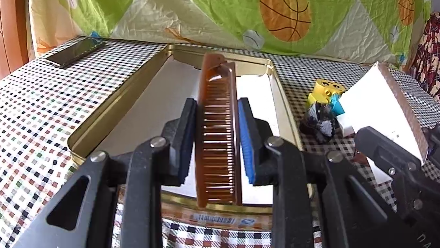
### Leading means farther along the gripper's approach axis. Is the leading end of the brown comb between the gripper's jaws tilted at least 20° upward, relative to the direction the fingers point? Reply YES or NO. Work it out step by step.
Ends: upper (216, 53); lower (217, 207)
Axis, lower to upper (right, down, forward): [-0.02, -0.95, 0.30]
Fingers: [-0.03, -0.58, 0.81]
Result: YES

